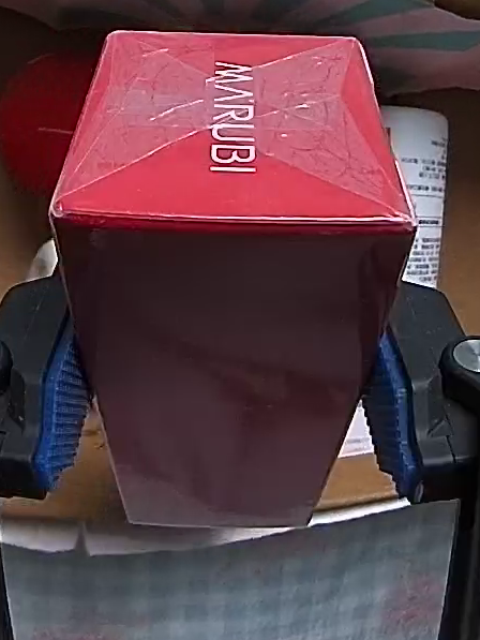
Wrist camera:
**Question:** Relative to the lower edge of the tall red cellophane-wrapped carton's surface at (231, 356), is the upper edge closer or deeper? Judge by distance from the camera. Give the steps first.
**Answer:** Normal (right, down, forward): [-0.01, 0.79, -0.61]
Result: closer

